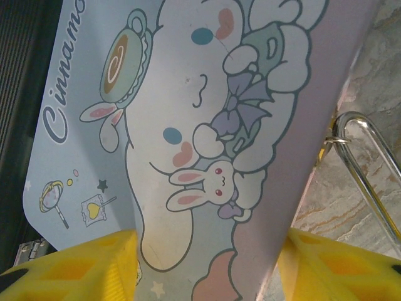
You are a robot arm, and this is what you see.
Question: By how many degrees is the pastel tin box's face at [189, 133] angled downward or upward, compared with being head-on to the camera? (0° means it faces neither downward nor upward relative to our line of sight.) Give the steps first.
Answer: Normal (right, down, forward): (-0.49, 0.01, -0.87)
Result: 3 degrees upward

